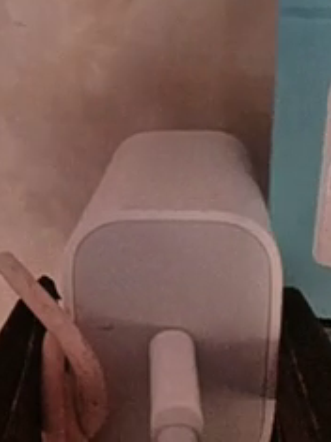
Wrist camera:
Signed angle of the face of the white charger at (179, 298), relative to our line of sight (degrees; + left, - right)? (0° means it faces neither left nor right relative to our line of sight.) 2
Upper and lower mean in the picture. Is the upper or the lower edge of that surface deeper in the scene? the lower edge
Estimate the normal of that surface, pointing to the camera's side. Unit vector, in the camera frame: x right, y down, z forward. [-0.04, 0.39, -0.92]
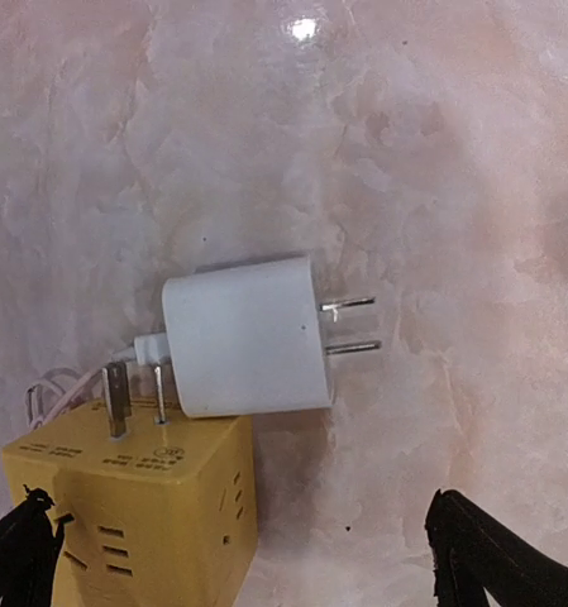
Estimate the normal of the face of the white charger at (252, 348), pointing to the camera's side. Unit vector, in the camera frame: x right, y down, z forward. [-0.14, 0.11, -0.98]
